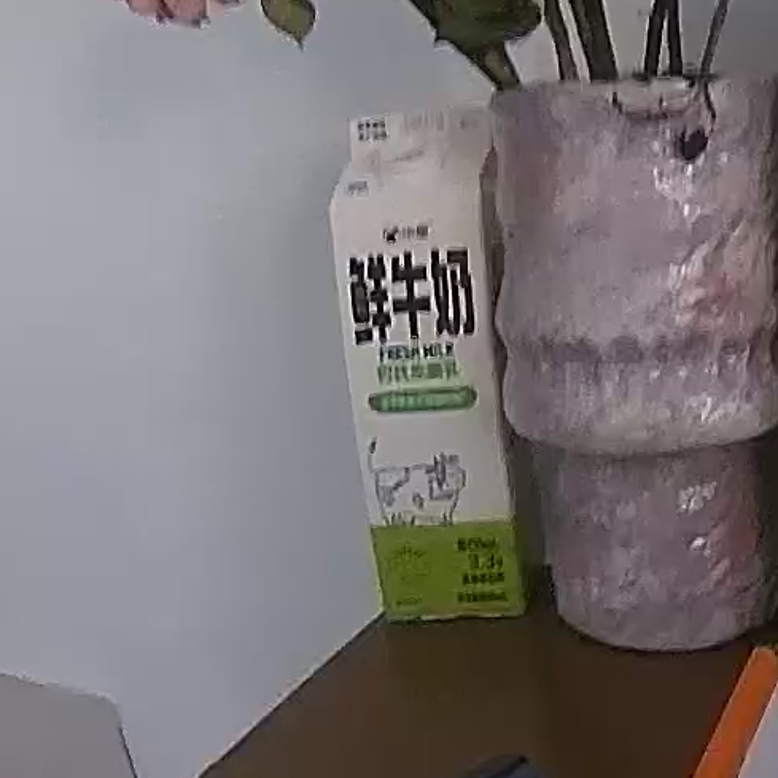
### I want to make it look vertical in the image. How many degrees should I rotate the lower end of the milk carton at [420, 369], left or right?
Turn it 5° left

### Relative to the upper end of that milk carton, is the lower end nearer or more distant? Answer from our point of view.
More distant

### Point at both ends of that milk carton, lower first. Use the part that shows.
[449, 624] and [407, 113]

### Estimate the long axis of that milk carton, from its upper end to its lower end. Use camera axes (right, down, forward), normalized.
(0.10, 0.98, 0.20)

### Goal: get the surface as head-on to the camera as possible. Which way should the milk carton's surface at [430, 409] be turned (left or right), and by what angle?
Turn it 17° right

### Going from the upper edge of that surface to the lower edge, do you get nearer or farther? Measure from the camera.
Farther

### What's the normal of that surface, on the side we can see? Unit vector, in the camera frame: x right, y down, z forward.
(-0.31, 0.23, -0.92)

